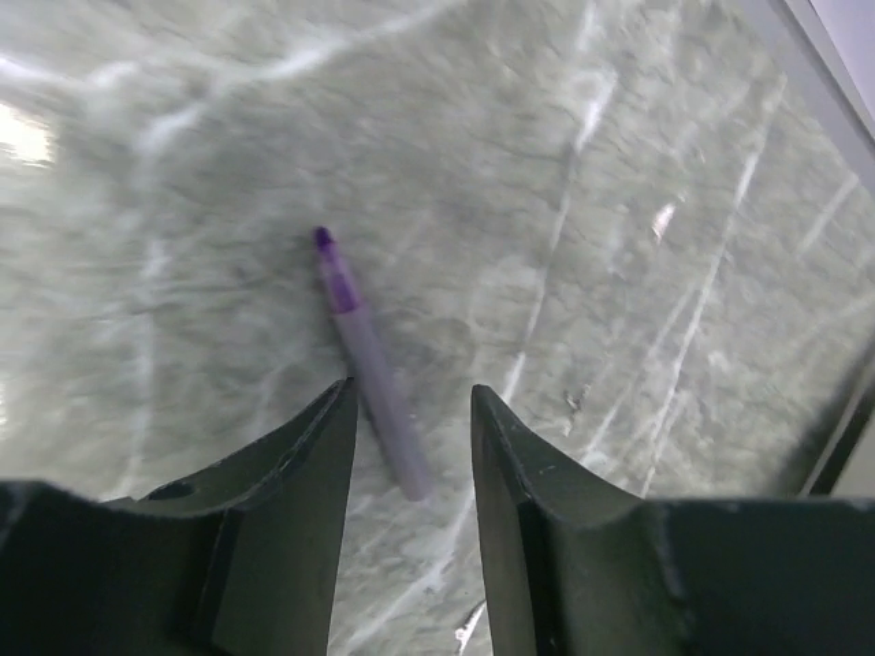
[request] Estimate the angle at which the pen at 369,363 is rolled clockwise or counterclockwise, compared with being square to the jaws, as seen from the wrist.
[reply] 18 deg counterclockwise
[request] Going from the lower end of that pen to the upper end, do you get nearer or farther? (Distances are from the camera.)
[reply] nearer
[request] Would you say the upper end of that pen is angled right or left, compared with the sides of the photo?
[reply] left
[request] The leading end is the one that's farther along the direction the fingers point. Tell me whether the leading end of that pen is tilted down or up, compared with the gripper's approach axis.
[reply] up
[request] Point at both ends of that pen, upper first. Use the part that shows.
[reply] 318,227 and 421,499
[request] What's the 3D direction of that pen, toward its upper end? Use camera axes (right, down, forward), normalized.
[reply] x=-0.27, y=-0.87, z=-0.41
